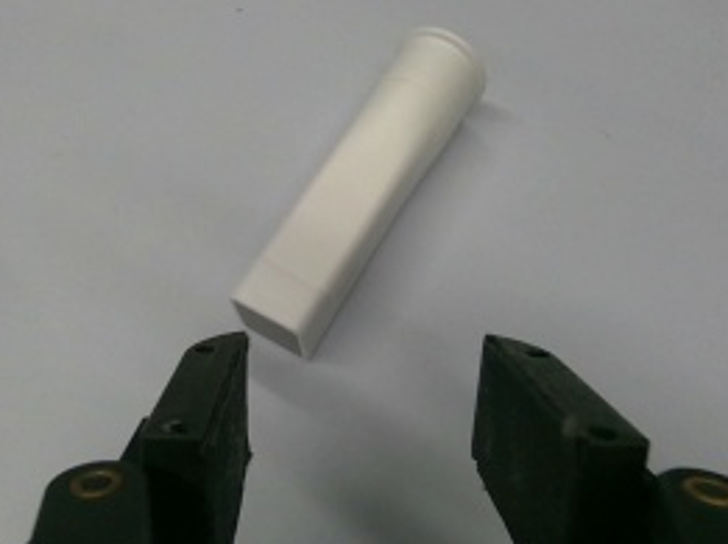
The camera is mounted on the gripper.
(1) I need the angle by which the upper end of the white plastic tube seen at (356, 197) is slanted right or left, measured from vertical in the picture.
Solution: Right by 33°
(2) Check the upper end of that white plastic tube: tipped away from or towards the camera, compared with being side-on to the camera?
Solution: Away
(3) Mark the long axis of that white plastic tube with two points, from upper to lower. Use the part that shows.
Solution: (459, 38) and (265, 338)
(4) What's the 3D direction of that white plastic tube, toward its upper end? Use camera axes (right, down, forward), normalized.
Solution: x=0.48, y=-0.79, z=0.38
